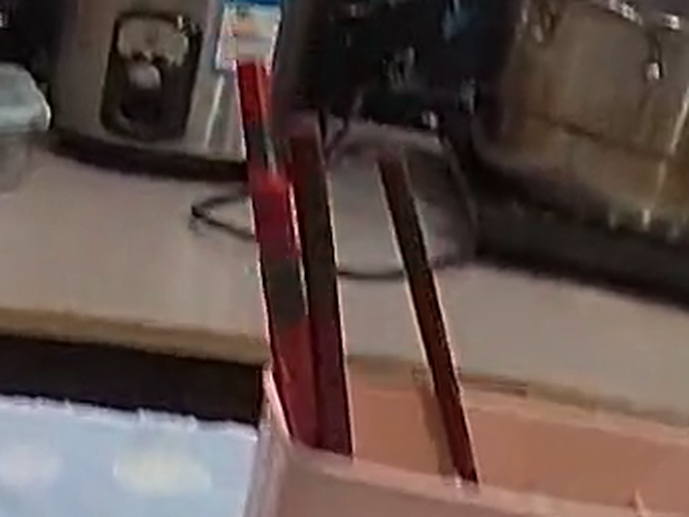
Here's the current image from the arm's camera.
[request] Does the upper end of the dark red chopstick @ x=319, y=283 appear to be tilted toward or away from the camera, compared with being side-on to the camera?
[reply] toward the camera
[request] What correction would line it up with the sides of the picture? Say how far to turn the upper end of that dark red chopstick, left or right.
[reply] turn it right by 6 degrees
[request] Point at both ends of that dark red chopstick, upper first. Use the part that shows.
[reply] x=302, y=113 and x=337, y=455
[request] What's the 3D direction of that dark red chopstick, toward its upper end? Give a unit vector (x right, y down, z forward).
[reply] [-0.08, -0.93, -0.36]
